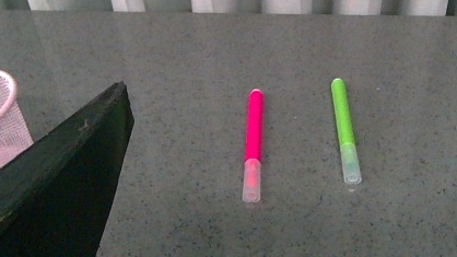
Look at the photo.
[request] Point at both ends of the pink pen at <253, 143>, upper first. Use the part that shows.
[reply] <256, 89> and <250, 202>
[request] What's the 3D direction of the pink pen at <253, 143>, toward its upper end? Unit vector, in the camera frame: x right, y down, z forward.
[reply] (0.08, -0.74, 0.67)
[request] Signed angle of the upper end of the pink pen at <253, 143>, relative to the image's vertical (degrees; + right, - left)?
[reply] 3
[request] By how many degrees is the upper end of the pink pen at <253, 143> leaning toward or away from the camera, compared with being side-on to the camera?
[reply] Away by 41 degrees
